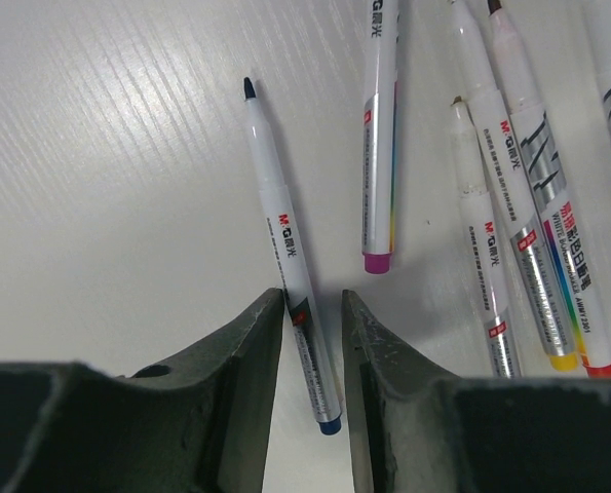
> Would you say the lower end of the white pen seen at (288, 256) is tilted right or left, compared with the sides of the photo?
Right
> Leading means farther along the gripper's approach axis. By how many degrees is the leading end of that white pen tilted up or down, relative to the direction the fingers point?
54° up
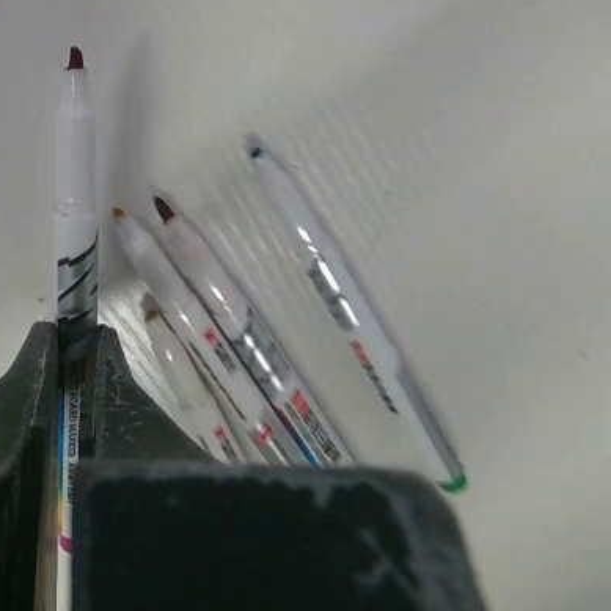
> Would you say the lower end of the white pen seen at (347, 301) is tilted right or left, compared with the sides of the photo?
Right
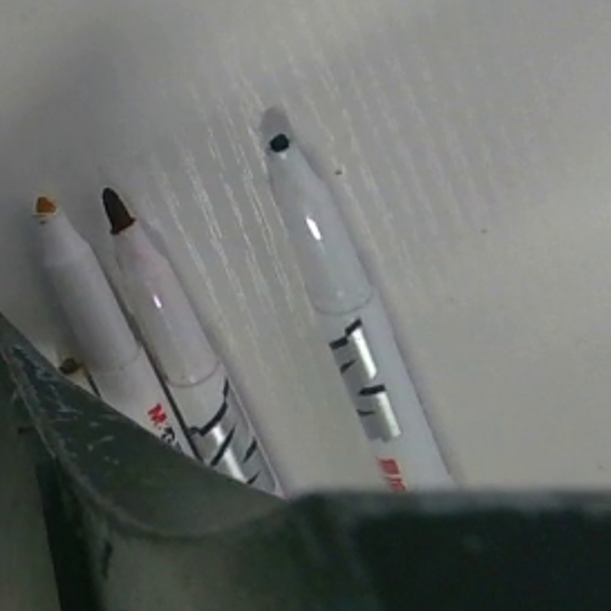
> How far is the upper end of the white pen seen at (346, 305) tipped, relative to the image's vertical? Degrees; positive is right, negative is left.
-22
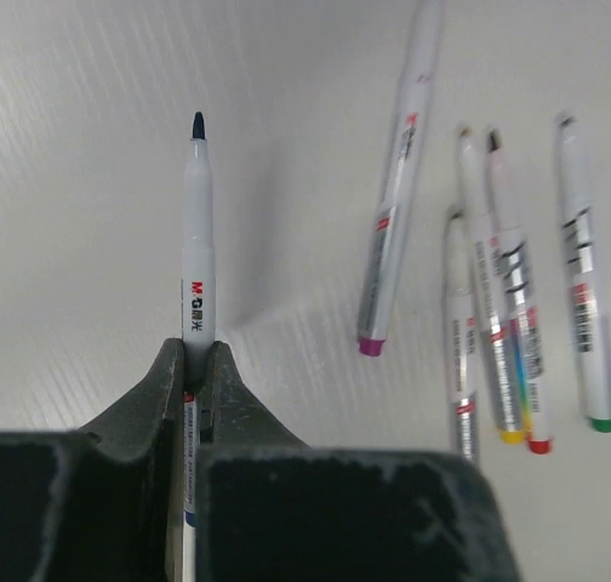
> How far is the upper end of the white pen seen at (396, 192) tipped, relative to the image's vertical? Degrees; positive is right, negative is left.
11
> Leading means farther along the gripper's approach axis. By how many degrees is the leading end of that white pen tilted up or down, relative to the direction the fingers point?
52° up
